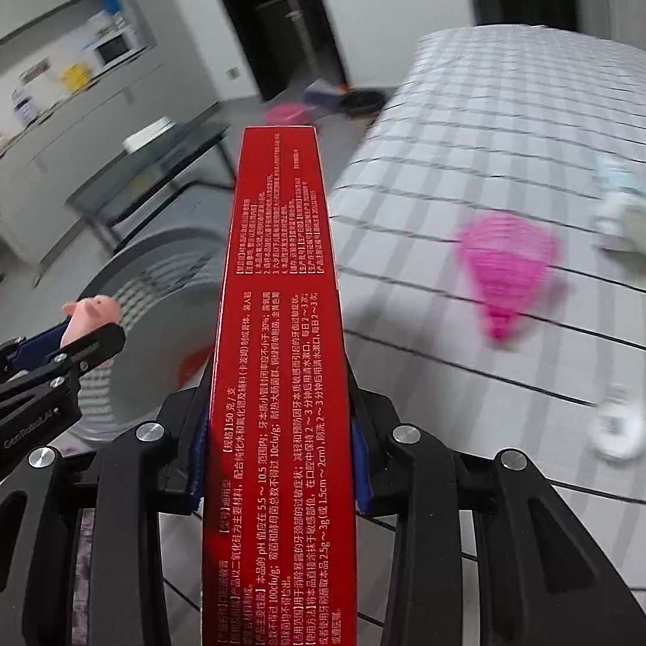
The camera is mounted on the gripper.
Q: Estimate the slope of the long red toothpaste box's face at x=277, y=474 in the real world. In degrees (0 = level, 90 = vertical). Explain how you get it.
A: Normal (right, down, forward): (0.10, -0.55, -0.83)
Up: (-0.22, -0.56, -0.80)
Result: 18 degrees
